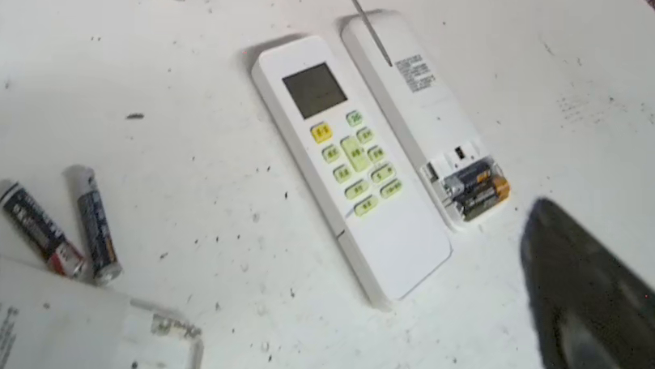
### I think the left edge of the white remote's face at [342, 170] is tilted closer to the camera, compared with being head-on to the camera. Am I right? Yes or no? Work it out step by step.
Normal (right, down, forward): [0.48, -0.41, -0.78]
Result: yes

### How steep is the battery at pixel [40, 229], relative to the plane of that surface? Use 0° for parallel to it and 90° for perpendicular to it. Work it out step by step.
Ends: upper [0, 183]; lower [80, 276]
Axis, lower to upper (right, down, forward): [-0.76, -0.63, -0.15]
Other normal: [0.48, -0.41, -0.78]
Result: 0 degrees

